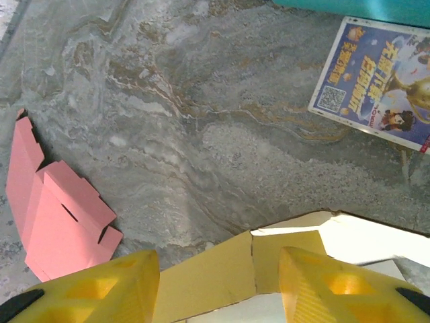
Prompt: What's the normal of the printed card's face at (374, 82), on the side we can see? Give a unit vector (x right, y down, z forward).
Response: (-0.57, 0.19, -0.80)

